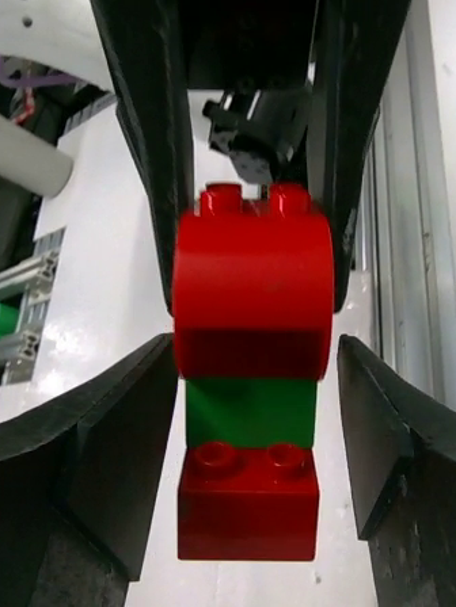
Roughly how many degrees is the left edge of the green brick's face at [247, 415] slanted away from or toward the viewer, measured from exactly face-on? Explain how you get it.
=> Normal (right, down, forward): (-0.10, 0.51, -0.86)
Result: 5 degrees away from the viewer
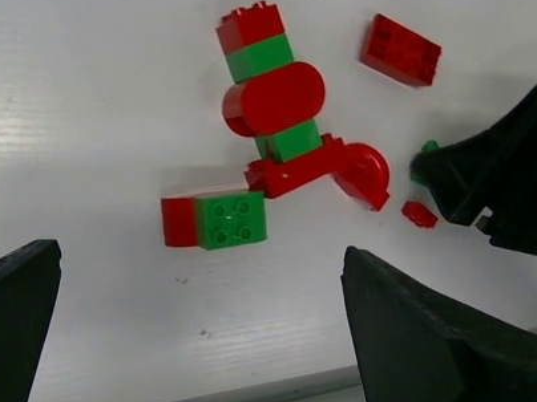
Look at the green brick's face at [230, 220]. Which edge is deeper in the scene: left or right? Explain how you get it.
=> Normal (right, down, forward): (0.48, 0.06, -0.88)
Result: The right edge
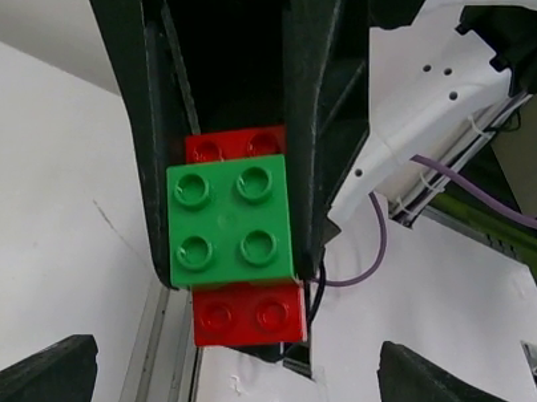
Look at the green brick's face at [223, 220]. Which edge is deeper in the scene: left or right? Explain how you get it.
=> Normal (right, down, forward): (-0.20, -0.27, -0.94)
Result: The left edge
